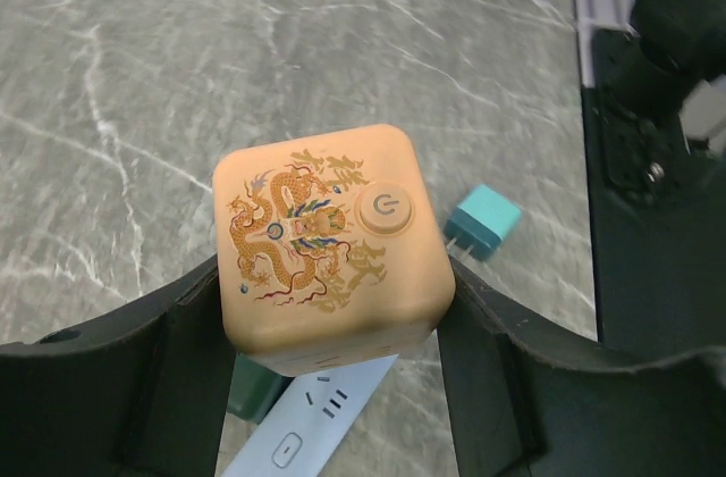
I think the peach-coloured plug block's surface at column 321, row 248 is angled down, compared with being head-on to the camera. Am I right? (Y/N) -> N
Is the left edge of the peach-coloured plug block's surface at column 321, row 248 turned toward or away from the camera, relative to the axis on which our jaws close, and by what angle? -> away from the camera by 1 deg
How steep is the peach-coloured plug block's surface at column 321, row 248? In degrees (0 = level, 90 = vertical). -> 4 deg
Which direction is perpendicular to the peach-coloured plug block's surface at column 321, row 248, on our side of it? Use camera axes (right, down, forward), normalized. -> x=-0.02, y=-0.37, z=-0.93
